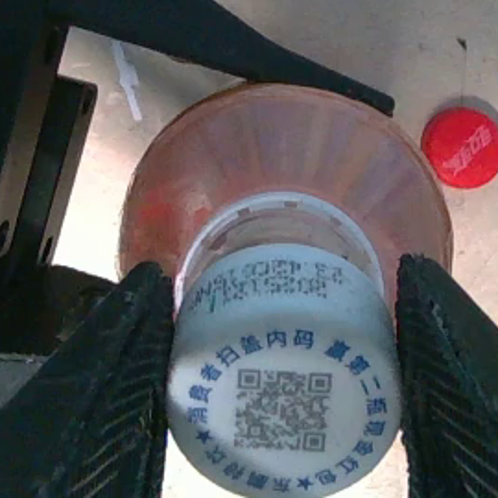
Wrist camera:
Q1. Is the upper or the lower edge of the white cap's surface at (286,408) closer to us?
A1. the upper edge

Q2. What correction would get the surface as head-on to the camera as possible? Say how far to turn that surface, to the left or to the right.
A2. turn it 6 degrees to the left

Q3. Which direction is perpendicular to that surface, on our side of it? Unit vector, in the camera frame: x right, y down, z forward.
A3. [0.04, 0.37, -0.93]

